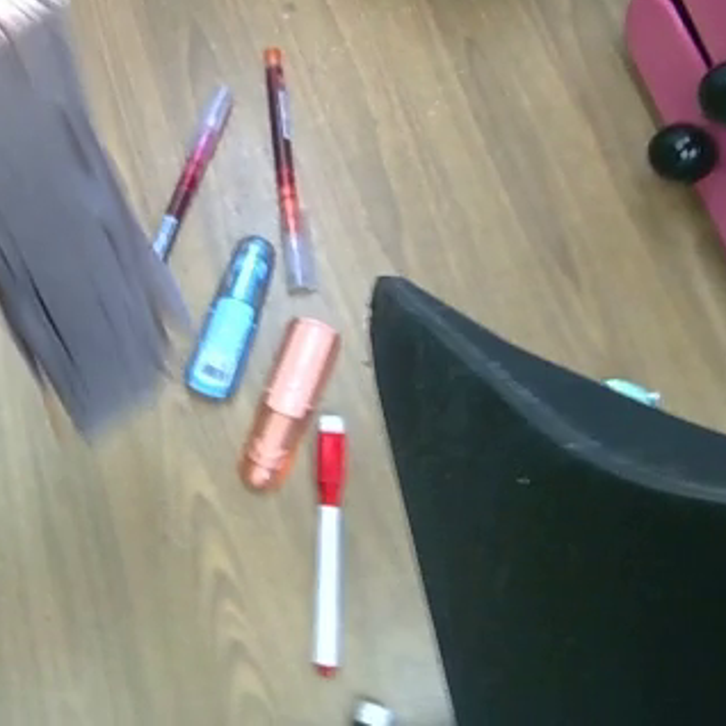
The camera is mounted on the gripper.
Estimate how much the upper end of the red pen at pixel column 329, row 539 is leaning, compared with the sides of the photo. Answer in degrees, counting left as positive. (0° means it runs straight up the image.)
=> -2
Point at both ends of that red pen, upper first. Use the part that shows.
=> column 333, row 416 and column 325, row 674
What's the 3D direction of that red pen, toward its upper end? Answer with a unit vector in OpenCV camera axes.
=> (0.03, -0.99, 0.15)
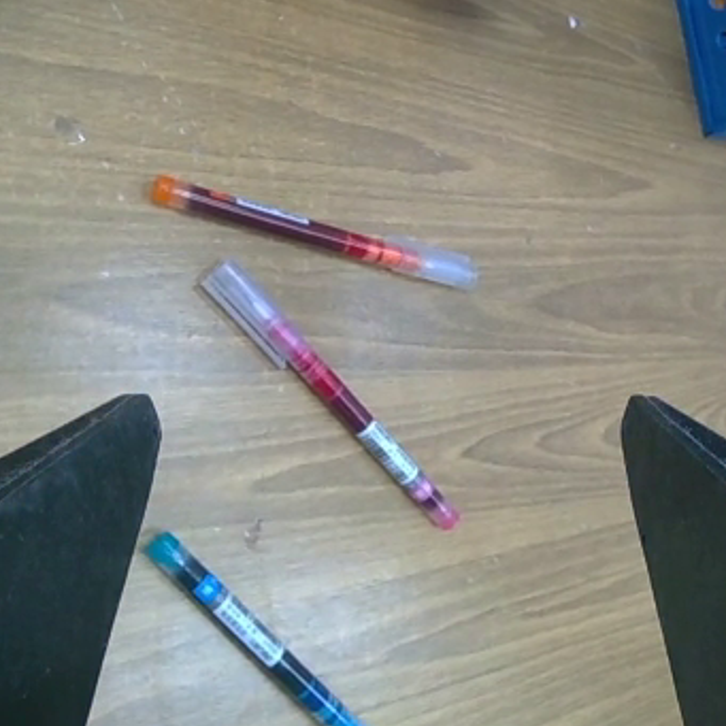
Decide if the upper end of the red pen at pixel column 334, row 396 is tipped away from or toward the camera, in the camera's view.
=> toward
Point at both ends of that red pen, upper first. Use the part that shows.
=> column 213, row 268 and column 455, row 523
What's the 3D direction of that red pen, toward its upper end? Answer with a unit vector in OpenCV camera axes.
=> (-0.64, -0.70, -0.31)
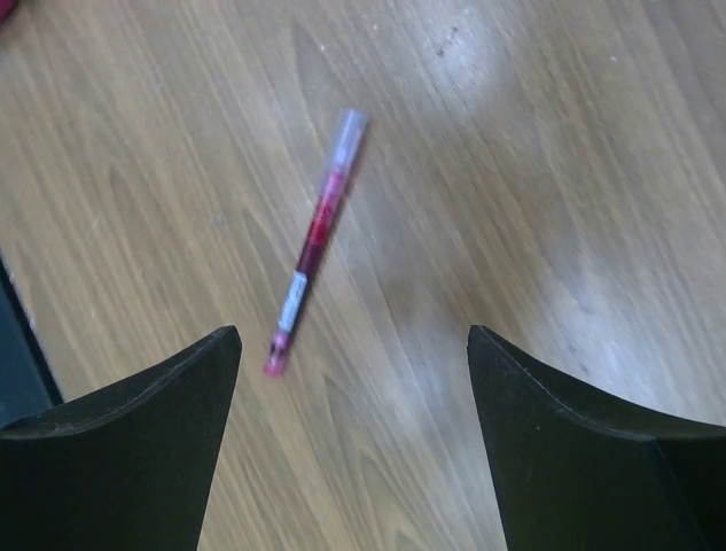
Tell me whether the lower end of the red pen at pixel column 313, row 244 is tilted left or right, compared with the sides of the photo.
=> left
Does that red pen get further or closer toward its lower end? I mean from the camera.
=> further
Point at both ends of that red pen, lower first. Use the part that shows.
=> column 270, row 376 and column 357, row 110
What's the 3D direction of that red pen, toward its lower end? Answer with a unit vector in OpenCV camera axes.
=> (-0.33, 0.93, 0.19)
